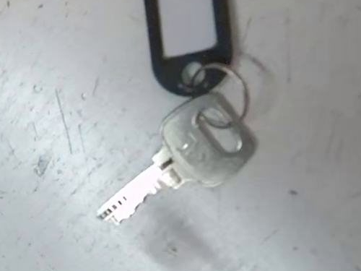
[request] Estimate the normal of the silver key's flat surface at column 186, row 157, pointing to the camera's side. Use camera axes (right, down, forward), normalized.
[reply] [-0.17, 0.22, -0.96]
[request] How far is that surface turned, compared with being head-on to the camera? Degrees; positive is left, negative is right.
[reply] 10
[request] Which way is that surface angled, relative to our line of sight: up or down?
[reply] down
